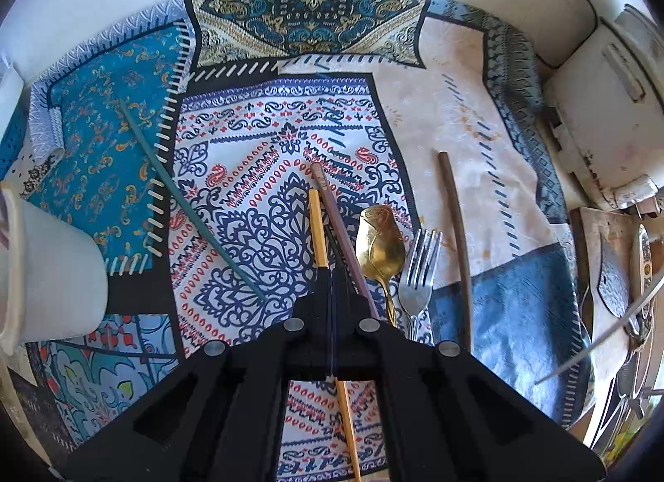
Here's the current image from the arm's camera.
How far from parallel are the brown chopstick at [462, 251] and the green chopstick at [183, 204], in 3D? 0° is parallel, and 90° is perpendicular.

42°

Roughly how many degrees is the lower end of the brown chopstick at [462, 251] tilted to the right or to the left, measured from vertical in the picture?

8° right

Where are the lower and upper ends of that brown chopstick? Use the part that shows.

[469, 352] and [442, 151]

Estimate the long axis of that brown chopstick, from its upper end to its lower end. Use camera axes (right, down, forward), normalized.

[0.08, 0.99, -0.14]

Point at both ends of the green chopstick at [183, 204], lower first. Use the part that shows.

[265, 300] and [119, 97]

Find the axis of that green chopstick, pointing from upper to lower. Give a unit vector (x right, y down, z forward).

[0.72, 0.70, -0.03]

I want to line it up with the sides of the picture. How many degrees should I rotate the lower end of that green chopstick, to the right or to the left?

turn it 36° left

